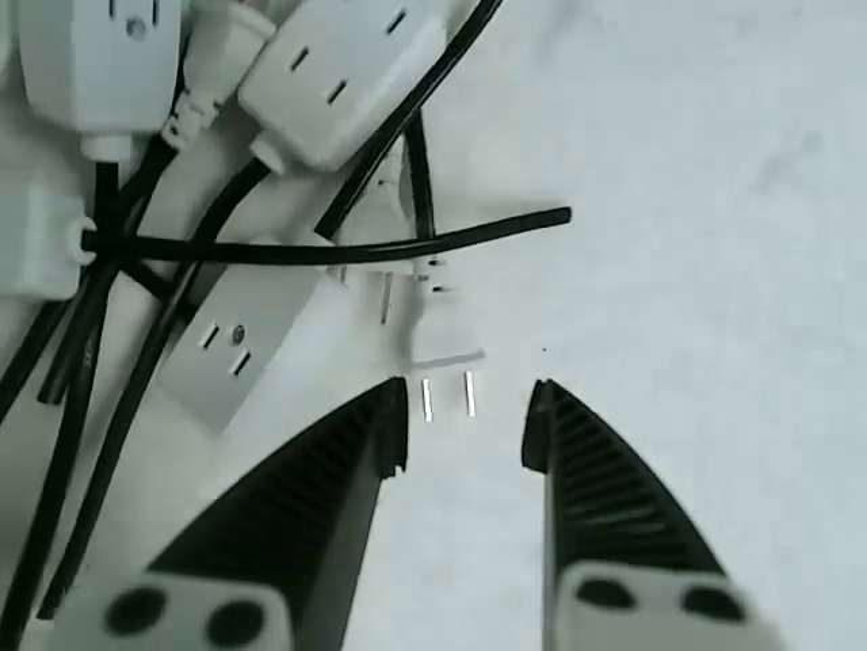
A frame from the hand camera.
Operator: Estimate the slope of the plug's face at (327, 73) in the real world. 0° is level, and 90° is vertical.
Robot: 10°
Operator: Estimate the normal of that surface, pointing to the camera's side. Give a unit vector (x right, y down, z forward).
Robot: x=0.02, y=0.01, z=-1.00
